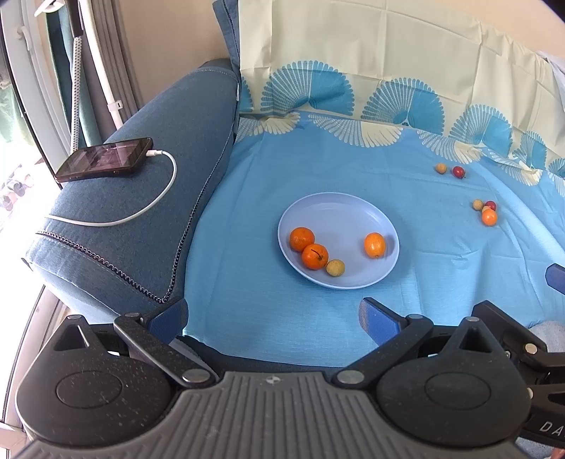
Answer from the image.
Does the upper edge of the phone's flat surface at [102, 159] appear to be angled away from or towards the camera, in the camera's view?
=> away from the camera
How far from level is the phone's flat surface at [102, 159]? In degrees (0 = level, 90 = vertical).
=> 2°
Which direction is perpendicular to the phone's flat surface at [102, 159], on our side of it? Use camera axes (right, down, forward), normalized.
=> (0.04, -0.64, -0.77)
